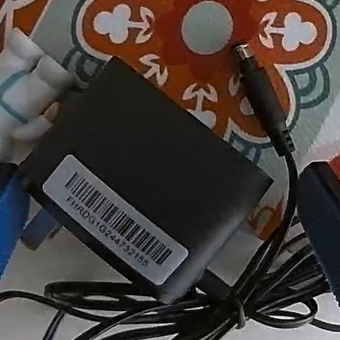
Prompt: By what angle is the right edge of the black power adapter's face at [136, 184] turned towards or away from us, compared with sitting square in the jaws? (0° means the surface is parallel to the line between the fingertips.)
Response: 4° towards

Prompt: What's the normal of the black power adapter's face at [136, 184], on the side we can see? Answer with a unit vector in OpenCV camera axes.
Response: x=-0.05, y=0.03, z=-1.00

